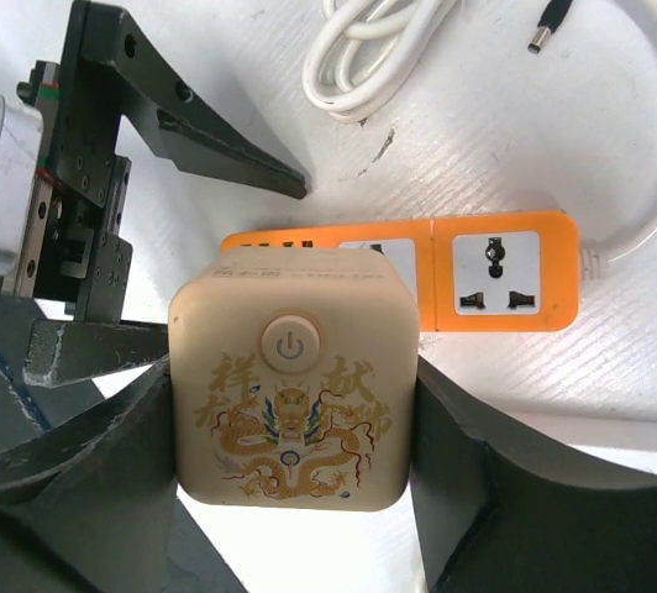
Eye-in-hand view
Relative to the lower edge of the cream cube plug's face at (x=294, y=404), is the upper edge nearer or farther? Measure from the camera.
Nearer.
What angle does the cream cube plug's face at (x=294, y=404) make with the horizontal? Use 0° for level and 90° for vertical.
19 degrees.
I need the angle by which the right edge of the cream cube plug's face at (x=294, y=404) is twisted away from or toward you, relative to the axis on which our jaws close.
2 degrees toward.
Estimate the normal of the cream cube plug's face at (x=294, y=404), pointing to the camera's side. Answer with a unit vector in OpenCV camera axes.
(0.02, 0.20, -0.98)
